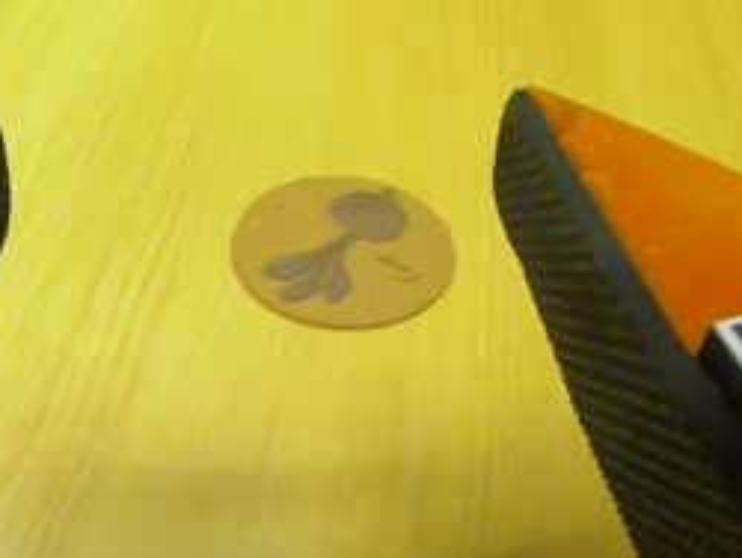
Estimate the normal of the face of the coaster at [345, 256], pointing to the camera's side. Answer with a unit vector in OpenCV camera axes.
x=0.18, y=-0.51, z=-0.84

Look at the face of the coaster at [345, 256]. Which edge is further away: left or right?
Right

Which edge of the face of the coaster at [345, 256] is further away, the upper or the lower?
Upper

